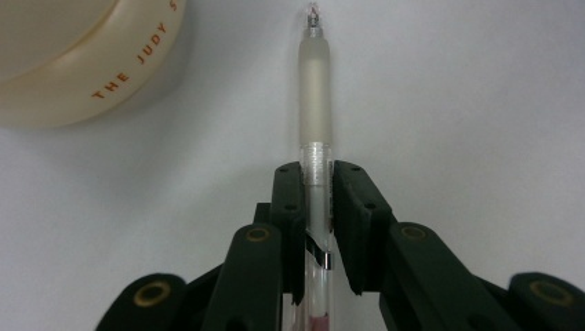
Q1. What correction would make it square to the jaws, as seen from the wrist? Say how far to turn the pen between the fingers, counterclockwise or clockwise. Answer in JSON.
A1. {"turn": "CW", "degrees": 2}

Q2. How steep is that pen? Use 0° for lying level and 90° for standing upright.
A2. 0°.

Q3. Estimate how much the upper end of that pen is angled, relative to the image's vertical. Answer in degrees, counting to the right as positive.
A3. -2

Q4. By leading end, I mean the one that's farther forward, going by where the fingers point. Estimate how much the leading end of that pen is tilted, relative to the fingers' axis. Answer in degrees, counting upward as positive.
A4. 65

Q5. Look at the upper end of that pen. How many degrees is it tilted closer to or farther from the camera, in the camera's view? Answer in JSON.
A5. {"direction": "farther", "degrees": 8}

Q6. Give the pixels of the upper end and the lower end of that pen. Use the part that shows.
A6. column 311, row 3 and column 321, row 330

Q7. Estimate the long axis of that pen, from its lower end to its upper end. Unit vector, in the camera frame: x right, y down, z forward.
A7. x=-0.02, y=-0.99, z=0.11

